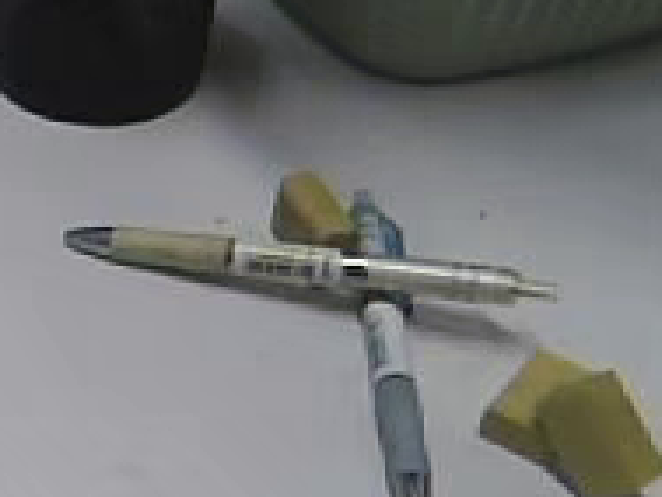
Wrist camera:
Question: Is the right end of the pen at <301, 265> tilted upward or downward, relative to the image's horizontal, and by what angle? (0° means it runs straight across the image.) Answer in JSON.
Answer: {"direction": "down", "degrees": 6}

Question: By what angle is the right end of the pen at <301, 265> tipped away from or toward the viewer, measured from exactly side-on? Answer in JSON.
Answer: {"direction": "toward", "degrees": 7}

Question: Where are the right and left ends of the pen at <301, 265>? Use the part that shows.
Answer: <555, 292> and <67, 241>

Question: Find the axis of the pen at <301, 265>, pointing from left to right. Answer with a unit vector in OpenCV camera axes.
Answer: [0.99, 0.13, -0.10]

